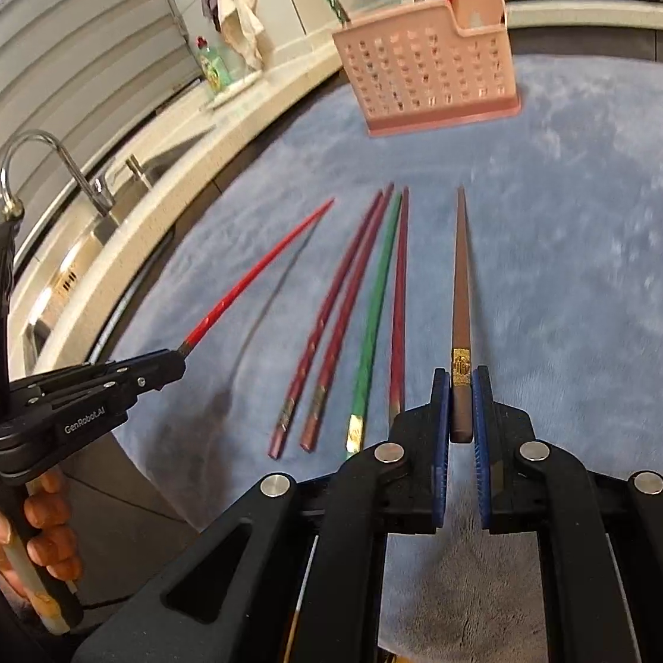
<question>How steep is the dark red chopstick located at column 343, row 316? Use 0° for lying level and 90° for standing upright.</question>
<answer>1 degree</answer>
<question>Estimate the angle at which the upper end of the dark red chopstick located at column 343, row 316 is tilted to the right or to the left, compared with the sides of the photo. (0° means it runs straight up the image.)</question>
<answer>right by 18 degrees</answer>
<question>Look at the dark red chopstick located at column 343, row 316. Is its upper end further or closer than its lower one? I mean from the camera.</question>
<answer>further</answer>
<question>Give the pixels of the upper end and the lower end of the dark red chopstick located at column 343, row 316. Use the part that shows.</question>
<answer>column 391, row 183 and column 306, row 450</answer>
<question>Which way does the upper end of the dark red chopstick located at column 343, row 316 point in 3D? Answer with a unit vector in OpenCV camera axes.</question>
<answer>[0.28, -0.85, 0.45]</answer>
